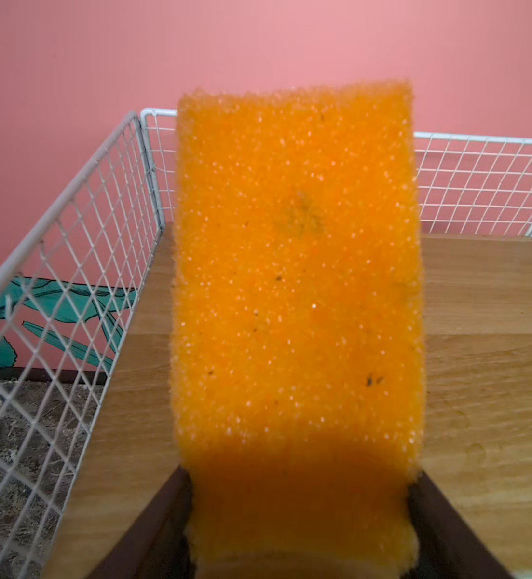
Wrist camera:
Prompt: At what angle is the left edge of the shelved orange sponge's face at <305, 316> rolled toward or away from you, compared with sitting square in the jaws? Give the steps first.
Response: Normal (right, down, forward): [-0.10, -0.07, -0.99]
Line between the fingertips: [1.00, 0.00, -0.08]
Result: away by 1°

